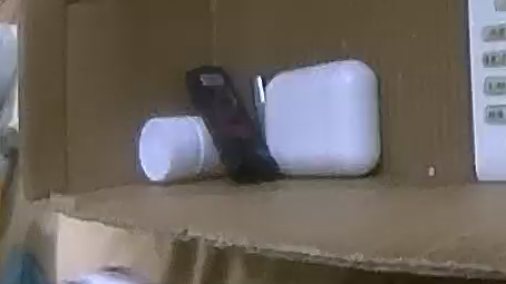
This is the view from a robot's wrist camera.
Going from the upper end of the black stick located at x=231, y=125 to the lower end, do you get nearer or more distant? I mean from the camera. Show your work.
Ends: lower x=264, y=186; upper x=199, y=64
Axis, upper to lower (right, down, forward): (0.35, 0.60, -0.72)
Result: nearer
